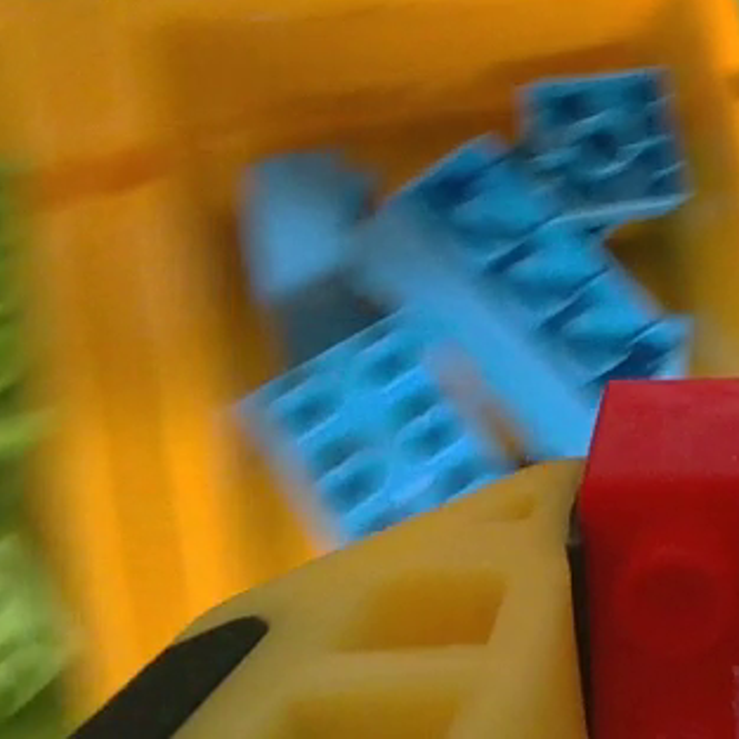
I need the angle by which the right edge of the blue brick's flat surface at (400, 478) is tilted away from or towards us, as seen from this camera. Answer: Away by 5°.
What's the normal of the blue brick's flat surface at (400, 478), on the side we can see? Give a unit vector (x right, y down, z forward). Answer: x=0.05, y=-0.03, z=-1.00
